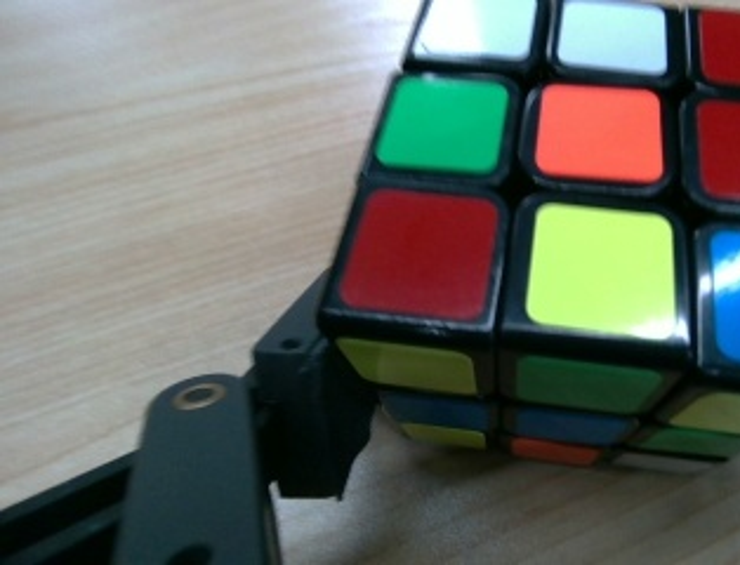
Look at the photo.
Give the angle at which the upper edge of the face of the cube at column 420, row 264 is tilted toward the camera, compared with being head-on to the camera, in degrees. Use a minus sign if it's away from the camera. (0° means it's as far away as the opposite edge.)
-30
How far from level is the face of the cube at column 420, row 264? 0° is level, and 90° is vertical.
2 deg
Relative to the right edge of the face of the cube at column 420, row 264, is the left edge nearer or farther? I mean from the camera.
Farther
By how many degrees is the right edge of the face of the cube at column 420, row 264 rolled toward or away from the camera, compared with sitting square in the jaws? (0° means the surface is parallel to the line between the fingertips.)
Toward the camera by 2 deg
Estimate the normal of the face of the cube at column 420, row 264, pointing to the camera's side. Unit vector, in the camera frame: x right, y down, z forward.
(-0.26, -0.46, -0.85)
